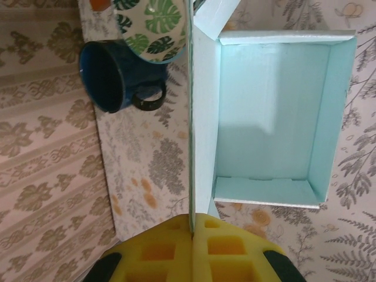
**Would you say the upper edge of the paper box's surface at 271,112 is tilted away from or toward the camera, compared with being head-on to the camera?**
toward

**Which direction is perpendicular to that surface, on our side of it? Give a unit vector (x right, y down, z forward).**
[-0.23, 0.29, -0.93]

